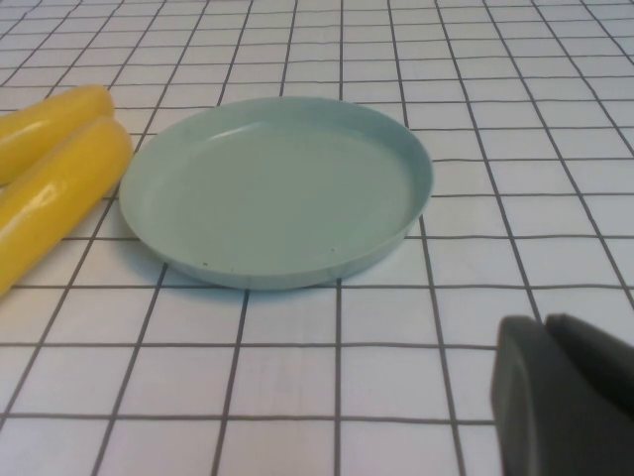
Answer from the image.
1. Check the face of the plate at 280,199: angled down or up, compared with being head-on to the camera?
up
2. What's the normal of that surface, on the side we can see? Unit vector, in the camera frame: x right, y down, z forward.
[-0.04, -0.75, -0.66]
